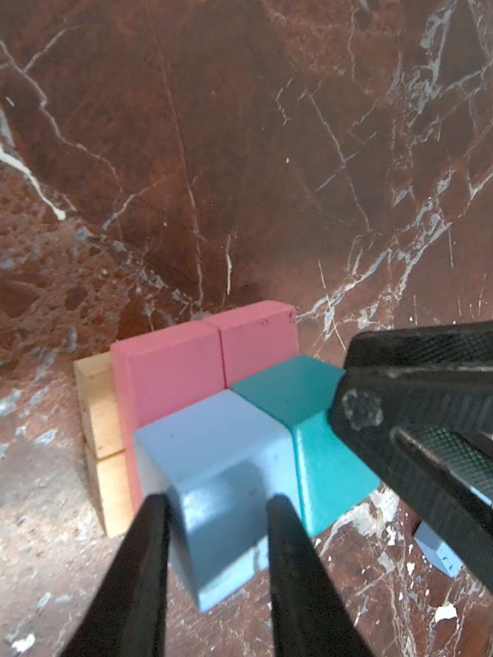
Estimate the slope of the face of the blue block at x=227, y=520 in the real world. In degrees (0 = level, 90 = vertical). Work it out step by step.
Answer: Normal (right, down, forward): [0.56, 0.16, -0.81]
Up: [0.57, 0.19, -0.80]
Result: 2°
